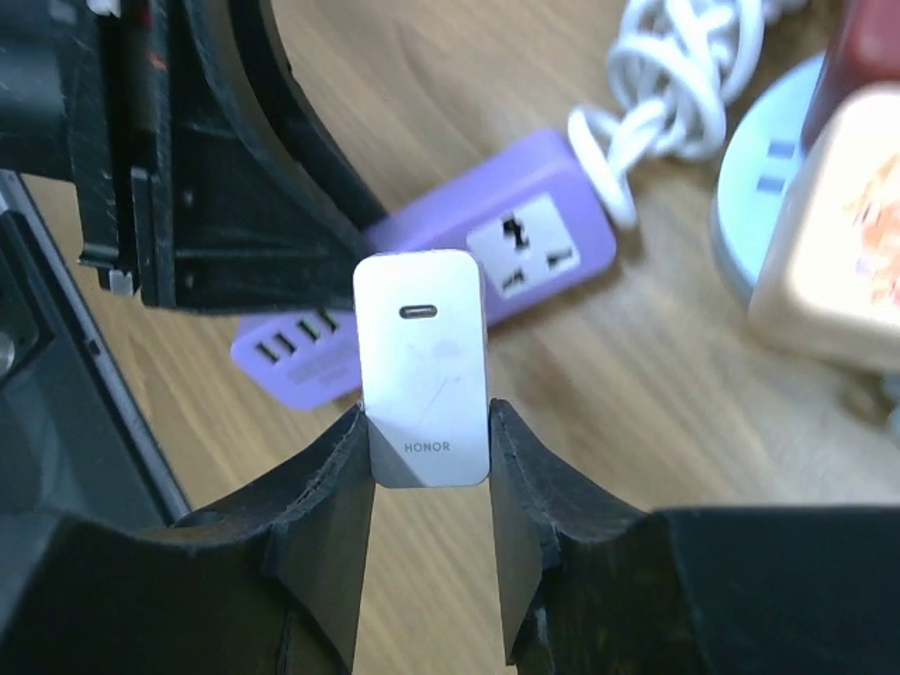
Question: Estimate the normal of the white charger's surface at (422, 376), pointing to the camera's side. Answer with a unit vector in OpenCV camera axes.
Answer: (-0.03, 0.15, -0.99)

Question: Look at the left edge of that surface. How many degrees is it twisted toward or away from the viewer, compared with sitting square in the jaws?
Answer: 1 degree away

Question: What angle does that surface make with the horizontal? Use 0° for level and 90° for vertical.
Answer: 24 degrees

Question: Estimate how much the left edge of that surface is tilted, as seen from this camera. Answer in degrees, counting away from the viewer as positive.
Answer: 5

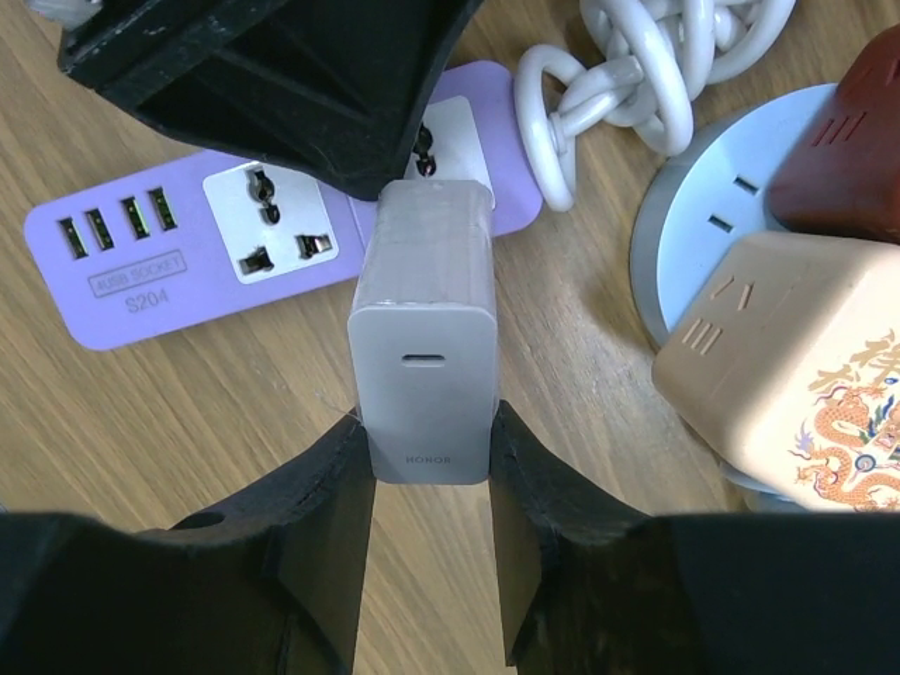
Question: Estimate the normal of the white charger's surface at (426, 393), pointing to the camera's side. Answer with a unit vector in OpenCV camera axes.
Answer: (-0.07, 0.59, -0.81)

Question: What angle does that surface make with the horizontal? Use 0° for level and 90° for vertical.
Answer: 20 degrees

